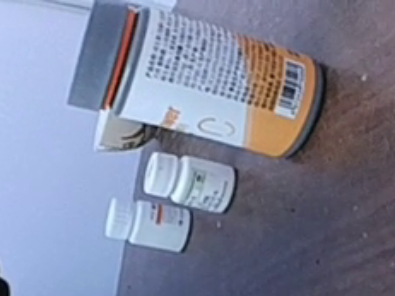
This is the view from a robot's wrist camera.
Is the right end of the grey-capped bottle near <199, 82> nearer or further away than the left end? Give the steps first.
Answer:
Ends: right <317, 121>; left <79, 51>
Axis, left to right (right, down, forward): [0.94, 0.26, 0.22]
Result: further away
